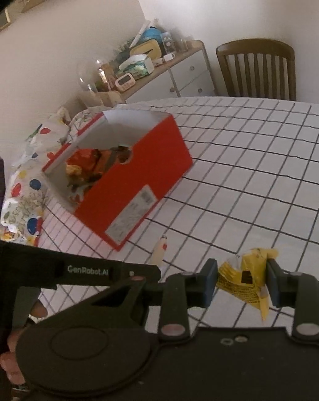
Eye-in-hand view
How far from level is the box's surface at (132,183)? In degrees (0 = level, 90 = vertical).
89 deg.
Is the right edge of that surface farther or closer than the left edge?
Farther.
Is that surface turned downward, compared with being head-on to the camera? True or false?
True.
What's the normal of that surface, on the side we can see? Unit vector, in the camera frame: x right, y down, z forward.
[0.61, 0.29, -0.73]
